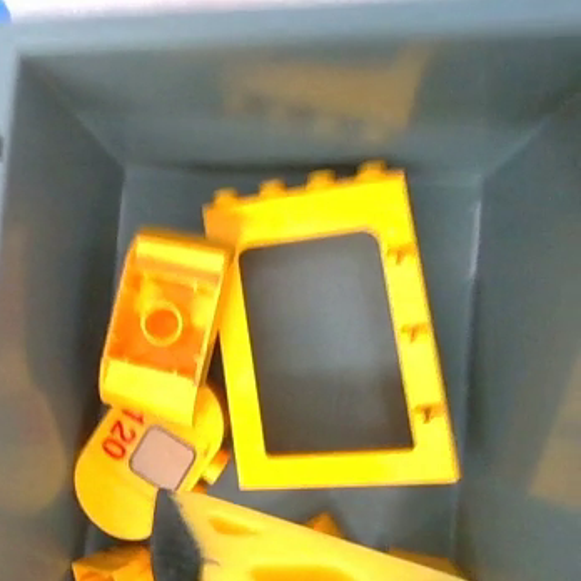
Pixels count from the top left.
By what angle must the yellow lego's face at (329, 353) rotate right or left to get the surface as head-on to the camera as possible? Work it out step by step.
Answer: Normal (right, down, forward): x=-0.06, y=-0.04, z=-1.00
Result: 0°
